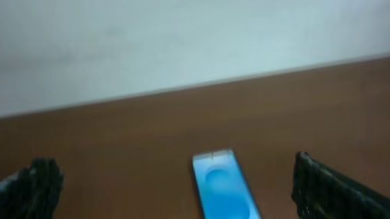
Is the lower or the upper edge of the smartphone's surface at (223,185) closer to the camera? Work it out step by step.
Normal (right, down, forward): (-0.09, -0.76, -0.64)
Result: lower
